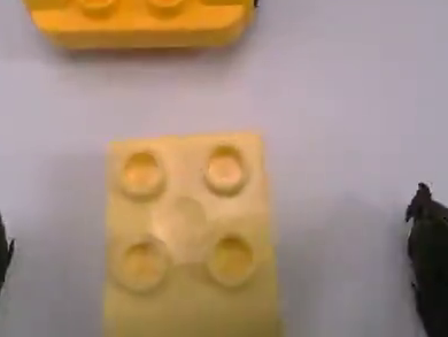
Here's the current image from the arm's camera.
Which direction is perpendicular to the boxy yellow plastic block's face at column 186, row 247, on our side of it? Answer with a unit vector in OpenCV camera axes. x=0.04, y=-0.19, z=-0.98
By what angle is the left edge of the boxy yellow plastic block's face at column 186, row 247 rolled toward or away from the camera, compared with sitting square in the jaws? 0 degrees
